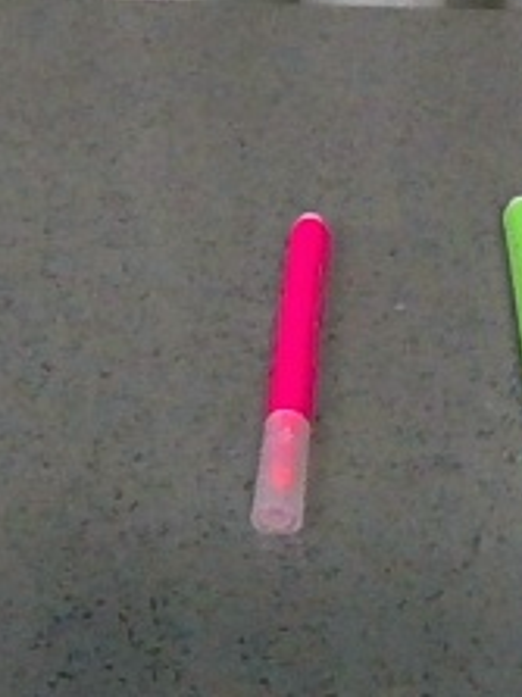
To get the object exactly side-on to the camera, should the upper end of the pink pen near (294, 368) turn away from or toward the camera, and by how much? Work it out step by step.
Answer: Ends: upper (312, 213); lower (275, 534)
Axis, lower to upper (right, down, forward): [0.11, -0.74, 0.67]
Result: Turn it 42 degrees toward the camera
